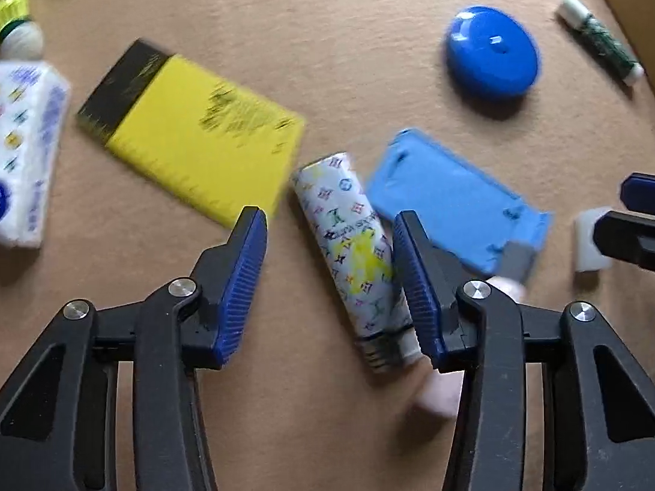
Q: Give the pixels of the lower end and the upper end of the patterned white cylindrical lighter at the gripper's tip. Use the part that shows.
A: 397,366 and 319,159
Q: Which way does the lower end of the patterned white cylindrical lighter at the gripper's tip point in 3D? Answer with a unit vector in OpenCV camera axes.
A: [0.34, 0.94, -0.01]
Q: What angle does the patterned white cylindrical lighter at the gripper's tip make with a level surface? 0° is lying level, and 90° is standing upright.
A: 1 deg
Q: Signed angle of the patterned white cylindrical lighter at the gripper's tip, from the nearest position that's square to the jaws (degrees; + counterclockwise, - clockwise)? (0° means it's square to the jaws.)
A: 24
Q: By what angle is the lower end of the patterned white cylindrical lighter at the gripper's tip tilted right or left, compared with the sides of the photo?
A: right by 21 deg
